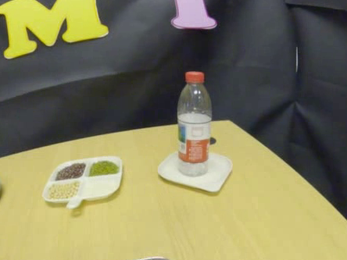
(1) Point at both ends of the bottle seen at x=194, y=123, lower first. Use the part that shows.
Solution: x=192, y=176 and x=194, y=71
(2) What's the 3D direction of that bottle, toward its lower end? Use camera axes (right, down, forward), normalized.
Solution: (0.00, 0.97, 0.23)
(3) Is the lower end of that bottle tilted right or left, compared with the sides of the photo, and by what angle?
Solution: Left by 1 deg.
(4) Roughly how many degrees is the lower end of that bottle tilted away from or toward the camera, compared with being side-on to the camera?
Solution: Away from the camera by 12 deg.
